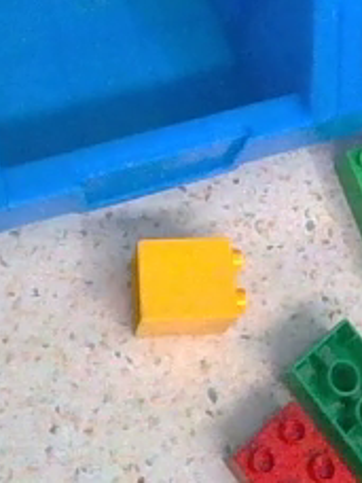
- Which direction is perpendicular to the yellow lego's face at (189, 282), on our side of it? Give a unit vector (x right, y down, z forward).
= x=0.12, y=-0.23, z=-0.97
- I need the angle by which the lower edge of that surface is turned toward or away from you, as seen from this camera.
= toward me by 11°
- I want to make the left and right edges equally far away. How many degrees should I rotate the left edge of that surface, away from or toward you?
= turn it away from me by 8°
